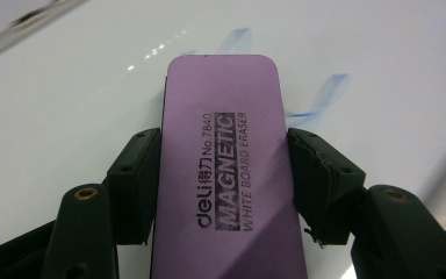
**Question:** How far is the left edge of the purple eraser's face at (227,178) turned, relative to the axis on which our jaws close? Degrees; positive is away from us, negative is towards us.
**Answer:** 1

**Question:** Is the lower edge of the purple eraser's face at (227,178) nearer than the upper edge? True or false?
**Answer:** true

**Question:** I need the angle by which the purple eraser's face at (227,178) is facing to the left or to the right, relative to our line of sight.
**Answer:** 5° right

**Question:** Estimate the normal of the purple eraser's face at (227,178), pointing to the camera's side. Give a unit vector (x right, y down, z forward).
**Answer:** x=0.07, y=-0.41, z=-0.91

